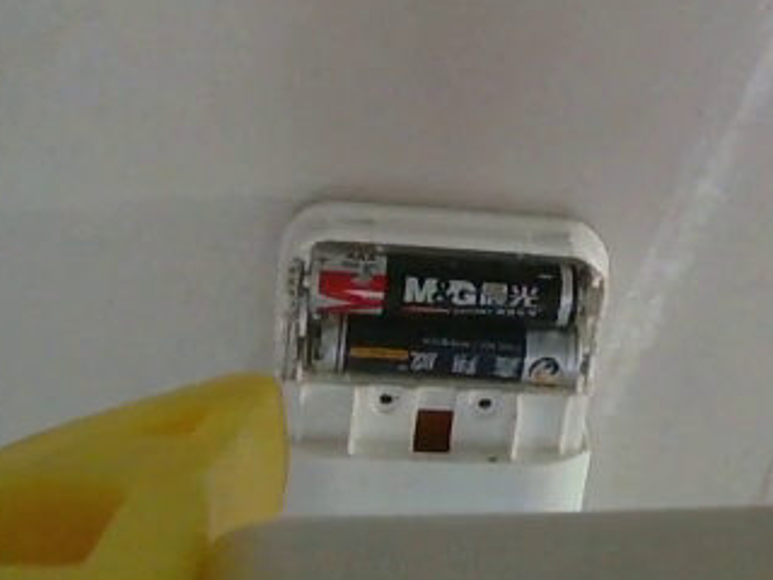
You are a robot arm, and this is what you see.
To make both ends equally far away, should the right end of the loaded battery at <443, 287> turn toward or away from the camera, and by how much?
Turn it 6 degrees toward the camera.
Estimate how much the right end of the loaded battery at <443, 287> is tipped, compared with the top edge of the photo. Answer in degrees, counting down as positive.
4
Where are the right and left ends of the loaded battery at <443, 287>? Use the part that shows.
<575, 297> and <308, 276>
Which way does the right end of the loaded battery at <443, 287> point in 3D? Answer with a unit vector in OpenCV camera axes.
[1.00, 0.09, 0.04]
